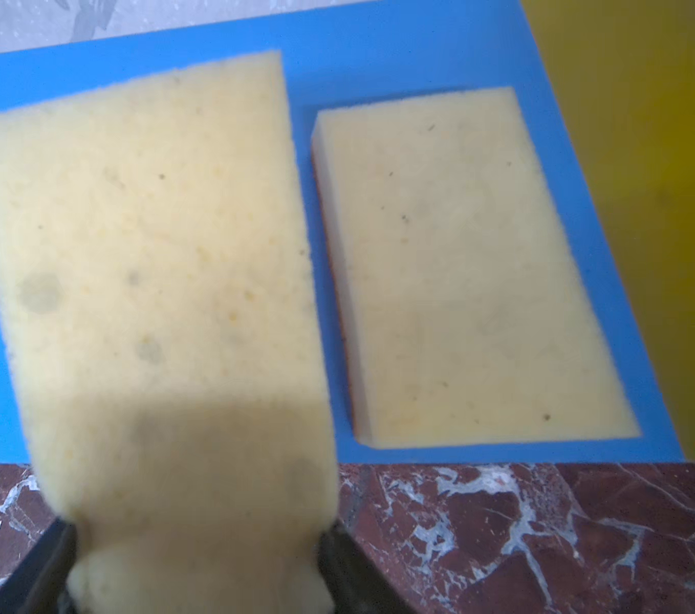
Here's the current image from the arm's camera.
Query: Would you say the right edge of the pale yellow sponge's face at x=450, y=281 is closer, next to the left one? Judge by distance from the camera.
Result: no
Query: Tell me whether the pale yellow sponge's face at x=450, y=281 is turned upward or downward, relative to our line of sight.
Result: upward
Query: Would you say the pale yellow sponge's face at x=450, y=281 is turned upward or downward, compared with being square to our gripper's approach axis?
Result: upward
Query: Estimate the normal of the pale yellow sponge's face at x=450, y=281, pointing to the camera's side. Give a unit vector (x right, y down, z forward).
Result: x=0.28, y=-0.27, z=-0.92
